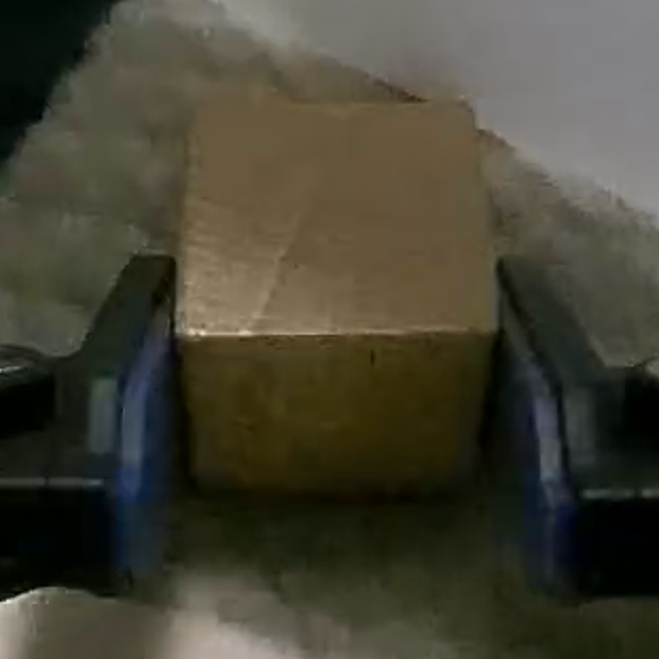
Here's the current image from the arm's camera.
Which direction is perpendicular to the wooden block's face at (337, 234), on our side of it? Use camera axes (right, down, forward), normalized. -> (0.00, -0.63, -0.78)
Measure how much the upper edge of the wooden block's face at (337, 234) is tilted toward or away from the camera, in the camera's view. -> away by 42°
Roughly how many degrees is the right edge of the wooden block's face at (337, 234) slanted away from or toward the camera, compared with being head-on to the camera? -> 0°
